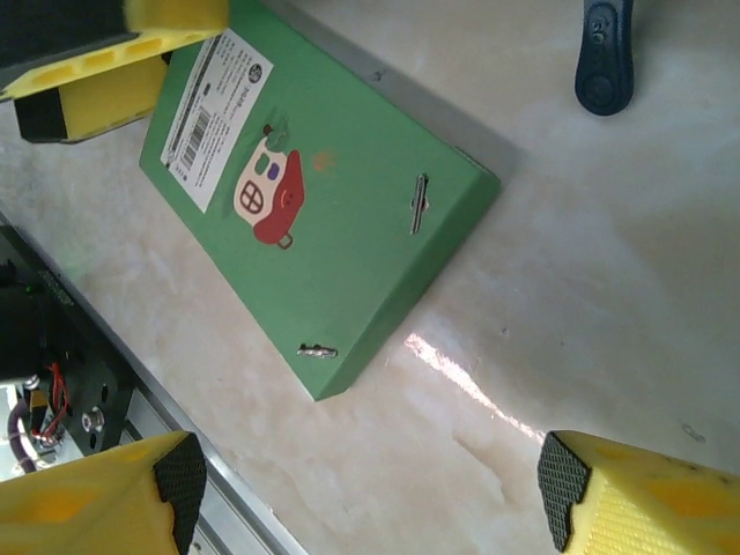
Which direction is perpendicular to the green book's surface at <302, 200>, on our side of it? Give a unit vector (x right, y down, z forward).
(-0.55, 0.03, -0.83)
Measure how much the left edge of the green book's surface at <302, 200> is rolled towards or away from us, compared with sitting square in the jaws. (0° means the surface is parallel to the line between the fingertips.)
Away by 34 deg.
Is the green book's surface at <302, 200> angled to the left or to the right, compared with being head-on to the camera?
Left.
